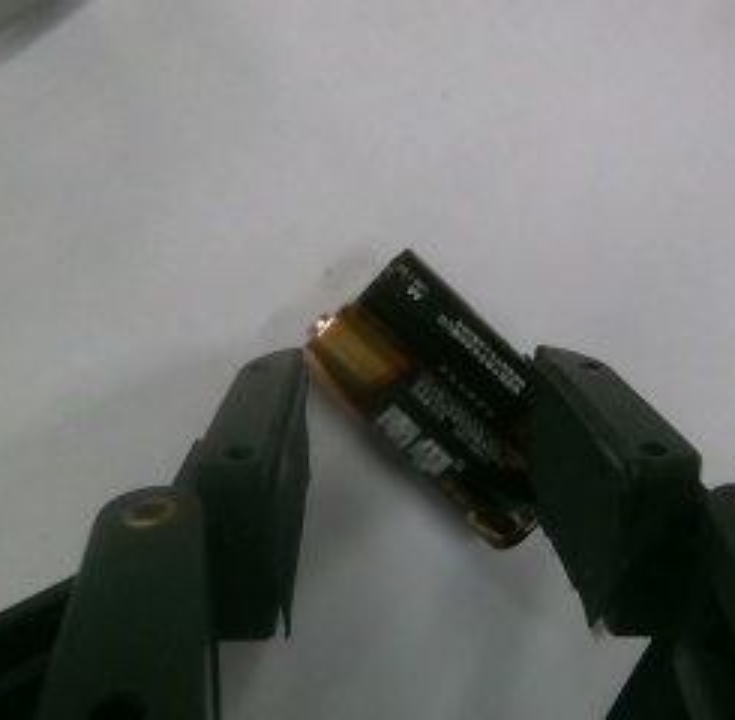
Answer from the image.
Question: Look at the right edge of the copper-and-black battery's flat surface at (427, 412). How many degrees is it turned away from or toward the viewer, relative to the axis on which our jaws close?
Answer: 13 deg away from the viewer

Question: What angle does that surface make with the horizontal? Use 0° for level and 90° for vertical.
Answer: 6 deg

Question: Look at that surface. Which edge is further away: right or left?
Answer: The right edge

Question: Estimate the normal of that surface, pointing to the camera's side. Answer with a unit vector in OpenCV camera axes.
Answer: (0.24, -0.15, -0.96)

